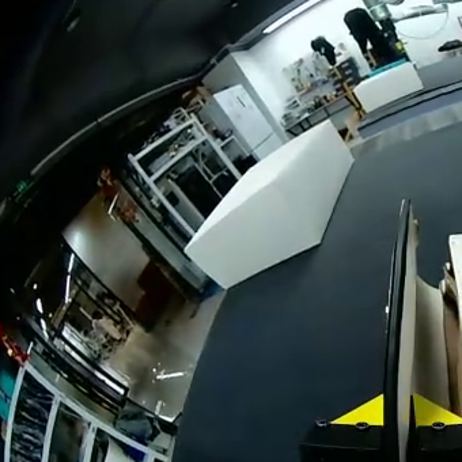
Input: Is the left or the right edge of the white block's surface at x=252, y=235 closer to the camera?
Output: the right edge
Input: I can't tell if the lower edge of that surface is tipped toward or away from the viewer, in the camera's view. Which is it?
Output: away from the viewer
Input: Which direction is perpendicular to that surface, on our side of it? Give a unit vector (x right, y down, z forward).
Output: (-0.45, 0.57, -0.69)
